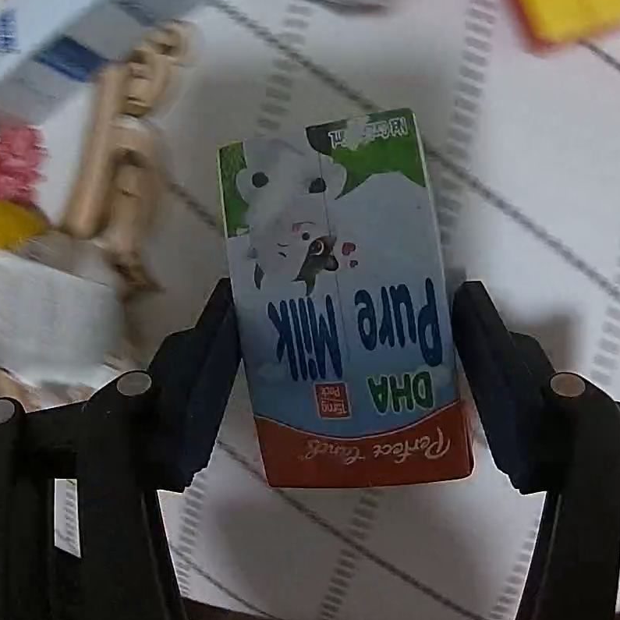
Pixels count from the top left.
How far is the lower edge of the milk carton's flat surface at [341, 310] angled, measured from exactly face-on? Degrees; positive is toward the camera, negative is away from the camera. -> -5
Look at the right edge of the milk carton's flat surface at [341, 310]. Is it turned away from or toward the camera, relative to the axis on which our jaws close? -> toward
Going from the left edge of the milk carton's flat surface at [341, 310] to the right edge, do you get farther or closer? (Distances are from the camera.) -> closer
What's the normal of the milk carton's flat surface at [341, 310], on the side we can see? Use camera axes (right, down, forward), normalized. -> [-0.22, 0.08, -0.97]
